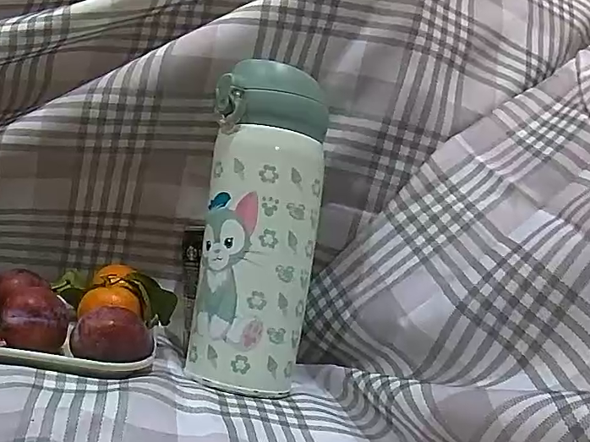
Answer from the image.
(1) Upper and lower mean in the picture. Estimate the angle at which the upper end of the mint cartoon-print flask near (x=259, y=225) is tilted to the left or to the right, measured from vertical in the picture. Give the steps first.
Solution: Ends: upper (x=271, y=61); lower (x=238, y=392)
Result: 6 degrees to the right
